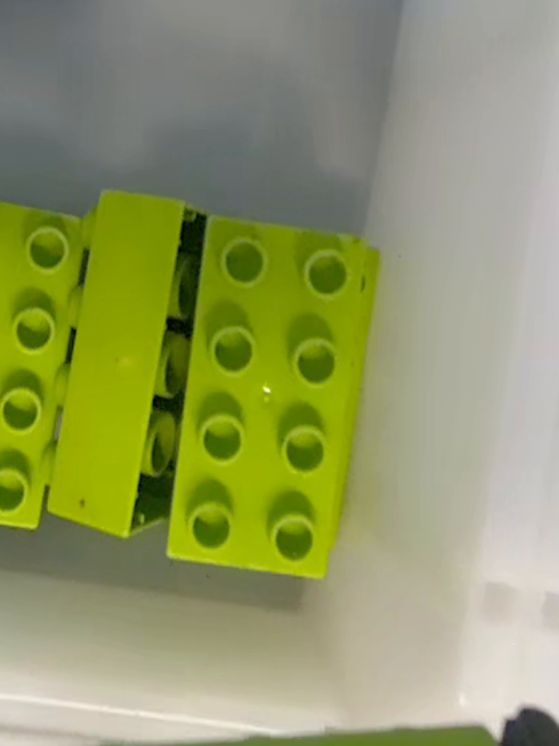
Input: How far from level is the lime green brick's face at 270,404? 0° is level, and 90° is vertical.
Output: 5°
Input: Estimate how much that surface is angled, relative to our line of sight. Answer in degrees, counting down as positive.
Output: 8
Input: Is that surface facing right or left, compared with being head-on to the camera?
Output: right
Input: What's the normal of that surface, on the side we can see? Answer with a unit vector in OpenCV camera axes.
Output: (0.18, 0.11, -0.98)
